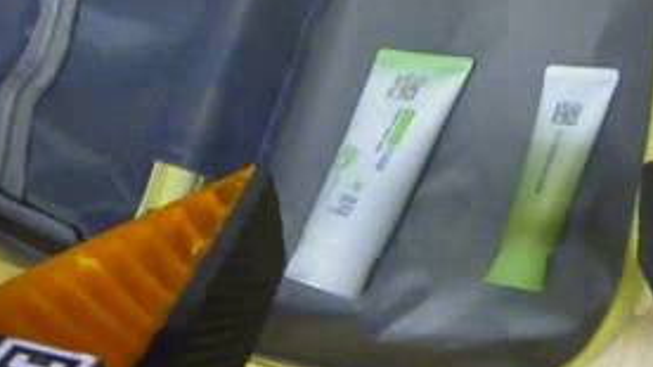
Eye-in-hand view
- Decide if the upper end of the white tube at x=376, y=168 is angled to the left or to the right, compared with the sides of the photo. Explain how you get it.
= Ends: upper x=430, y=45; lower x=320, y=290
Result: Right
